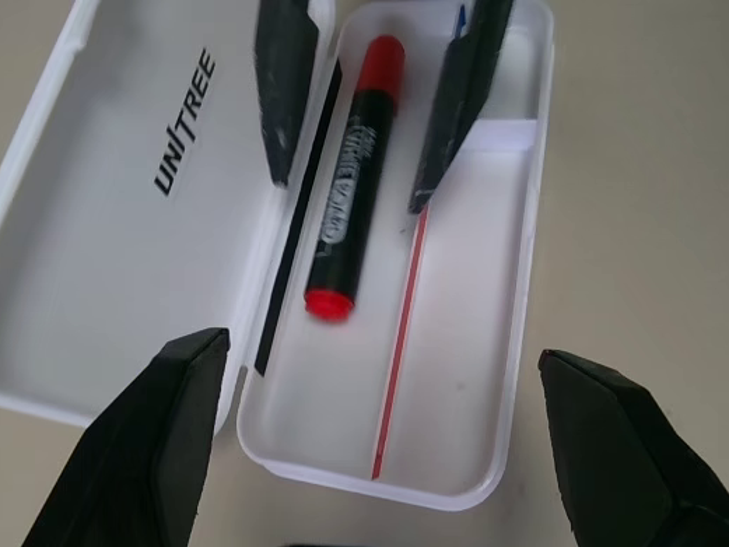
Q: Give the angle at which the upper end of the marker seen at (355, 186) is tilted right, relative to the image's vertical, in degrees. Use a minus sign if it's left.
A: 14
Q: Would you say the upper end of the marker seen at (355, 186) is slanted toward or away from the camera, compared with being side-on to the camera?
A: away from the camera
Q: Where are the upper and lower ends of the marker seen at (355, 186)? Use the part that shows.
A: (392, 35) and (322, 319)
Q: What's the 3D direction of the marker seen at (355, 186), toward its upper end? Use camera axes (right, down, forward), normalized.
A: x=0.20, y=-0.89, z=0.41
